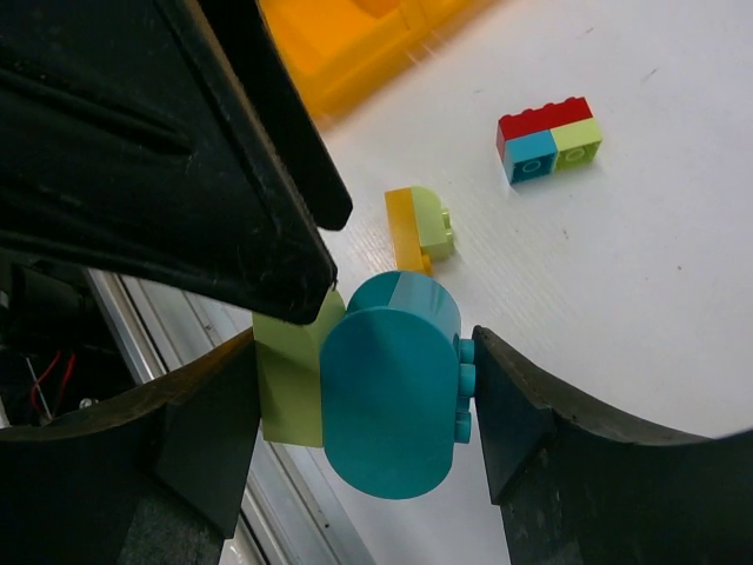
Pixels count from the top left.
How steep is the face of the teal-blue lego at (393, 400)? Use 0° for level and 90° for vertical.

29 degrees

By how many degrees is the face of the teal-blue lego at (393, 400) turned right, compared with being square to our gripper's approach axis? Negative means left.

-11

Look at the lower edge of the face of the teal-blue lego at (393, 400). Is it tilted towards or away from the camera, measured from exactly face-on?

away from the camera

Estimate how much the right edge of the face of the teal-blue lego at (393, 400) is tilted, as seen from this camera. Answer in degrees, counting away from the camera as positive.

-9

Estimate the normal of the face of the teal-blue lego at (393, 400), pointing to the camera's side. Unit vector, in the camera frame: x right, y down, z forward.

(-0.18, 0.21, -0.96)

